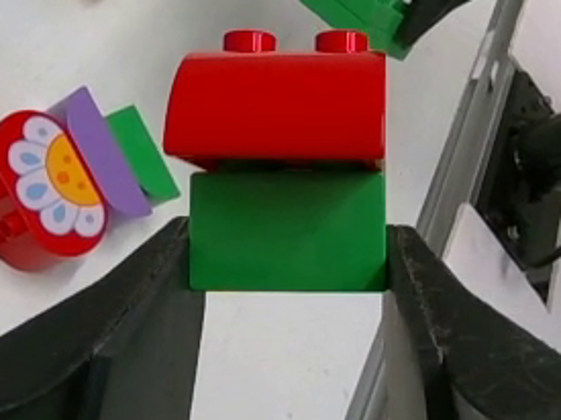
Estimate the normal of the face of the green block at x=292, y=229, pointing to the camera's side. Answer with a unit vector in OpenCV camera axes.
x=-0.11, y=-0.06, z=-0.99
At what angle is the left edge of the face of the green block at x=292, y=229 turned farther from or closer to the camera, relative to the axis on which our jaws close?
3 degrees farther
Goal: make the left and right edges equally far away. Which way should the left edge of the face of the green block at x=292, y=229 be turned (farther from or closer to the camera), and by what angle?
turn it 5 degrees closer to the camera
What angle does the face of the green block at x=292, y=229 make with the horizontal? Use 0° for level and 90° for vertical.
52 degrees
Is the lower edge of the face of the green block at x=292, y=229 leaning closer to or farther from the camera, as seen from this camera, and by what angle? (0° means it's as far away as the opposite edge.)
2 degrees closer
